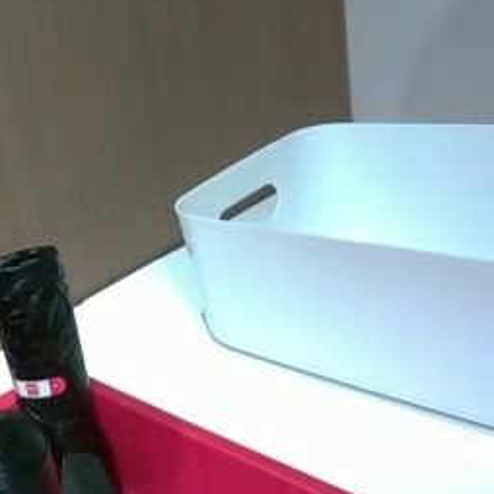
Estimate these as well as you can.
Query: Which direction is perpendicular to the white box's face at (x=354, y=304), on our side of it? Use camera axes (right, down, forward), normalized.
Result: (-0.56, 0.51, -0.66)
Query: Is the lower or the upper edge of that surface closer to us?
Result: The upper edge
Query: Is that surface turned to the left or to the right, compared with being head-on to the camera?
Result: To the left
